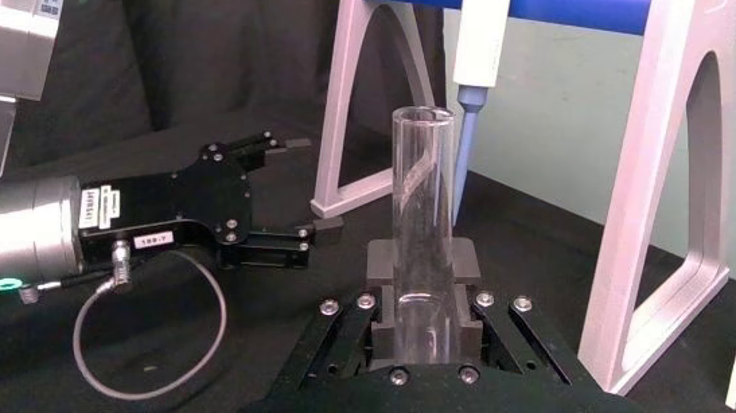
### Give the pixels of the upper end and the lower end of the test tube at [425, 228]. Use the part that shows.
[424, 106] and [427, 364]

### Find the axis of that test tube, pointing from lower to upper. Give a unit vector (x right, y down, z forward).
(-0.03, -0.94, -0.35)

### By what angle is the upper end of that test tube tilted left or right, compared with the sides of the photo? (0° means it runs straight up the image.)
left by 1 degree

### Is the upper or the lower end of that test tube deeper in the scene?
lower

